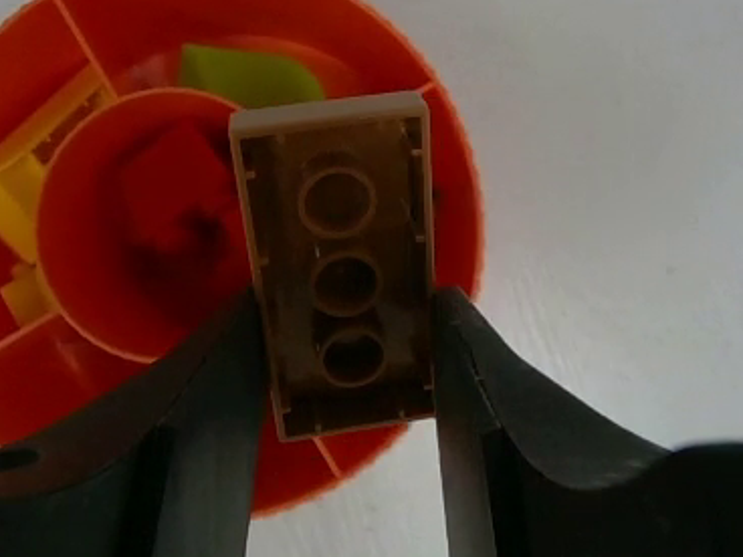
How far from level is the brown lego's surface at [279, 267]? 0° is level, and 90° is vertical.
29°
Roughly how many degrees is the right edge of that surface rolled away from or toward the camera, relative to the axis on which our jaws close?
6° away
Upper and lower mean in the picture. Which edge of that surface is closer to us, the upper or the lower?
upper
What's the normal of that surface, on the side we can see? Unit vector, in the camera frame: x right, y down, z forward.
[0.10, 0.48, -0.87]
